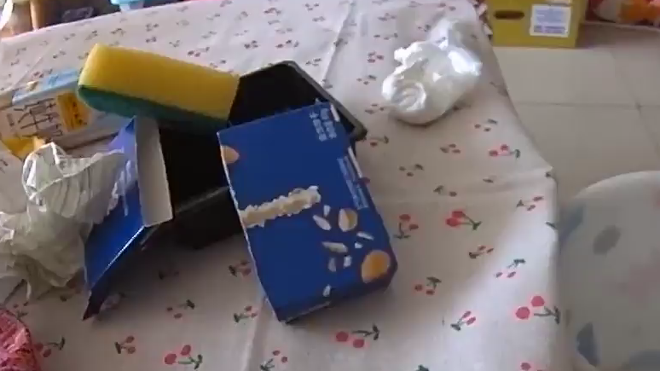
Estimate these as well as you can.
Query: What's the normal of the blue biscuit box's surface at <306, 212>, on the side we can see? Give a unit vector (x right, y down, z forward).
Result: x=0.06, y=-0.45, z=-0.89
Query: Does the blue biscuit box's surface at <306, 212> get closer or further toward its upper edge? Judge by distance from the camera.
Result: Further
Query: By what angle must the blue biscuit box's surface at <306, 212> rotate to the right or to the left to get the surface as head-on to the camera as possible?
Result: Turn it 2 degrees left
